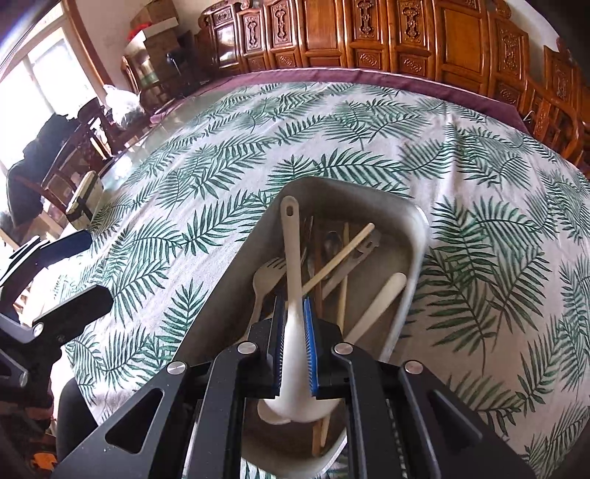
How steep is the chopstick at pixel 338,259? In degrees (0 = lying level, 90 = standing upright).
2 degrees
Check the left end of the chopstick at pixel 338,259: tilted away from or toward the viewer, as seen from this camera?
Toward
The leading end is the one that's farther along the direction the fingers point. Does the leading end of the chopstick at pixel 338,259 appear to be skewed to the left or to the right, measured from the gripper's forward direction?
Right
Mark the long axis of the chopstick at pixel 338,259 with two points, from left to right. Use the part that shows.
301,293 and 373,224
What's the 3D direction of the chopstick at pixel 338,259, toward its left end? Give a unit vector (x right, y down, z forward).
[-0.74, 0.64, -0.22]
